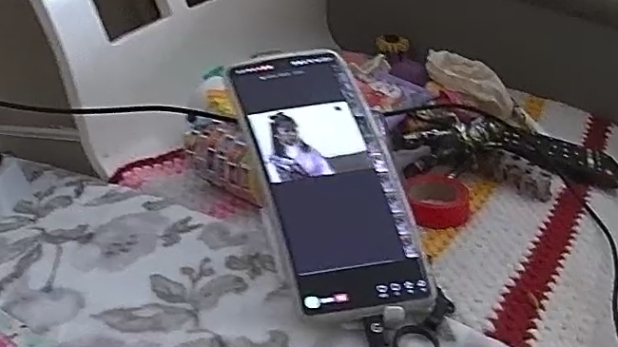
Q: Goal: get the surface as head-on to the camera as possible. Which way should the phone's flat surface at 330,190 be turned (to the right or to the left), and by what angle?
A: turn it to the left by 7 degrees
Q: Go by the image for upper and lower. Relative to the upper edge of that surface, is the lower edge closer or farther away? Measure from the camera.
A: closer
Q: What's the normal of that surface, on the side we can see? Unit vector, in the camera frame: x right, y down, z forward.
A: [0.07, -0.51, -0.86]
